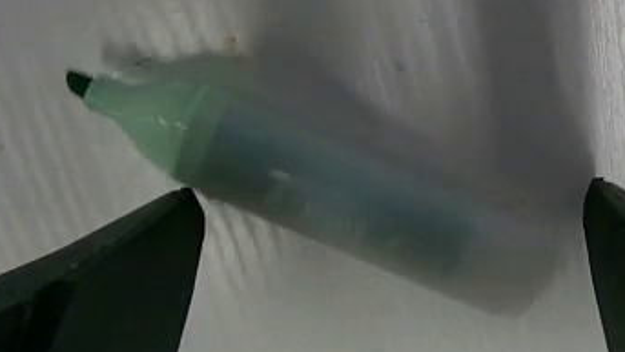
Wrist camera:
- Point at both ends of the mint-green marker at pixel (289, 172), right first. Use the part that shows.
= (495, 266) and (69, 71)
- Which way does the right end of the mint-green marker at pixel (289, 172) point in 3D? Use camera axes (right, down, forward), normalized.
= [0.90, 0.42, 0.14]
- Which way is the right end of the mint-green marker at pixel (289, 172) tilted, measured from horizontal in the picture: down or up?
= down
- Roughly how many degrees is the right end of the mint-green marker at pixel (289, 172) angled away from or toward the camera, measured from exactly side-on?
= away from the camera by 7 degrees
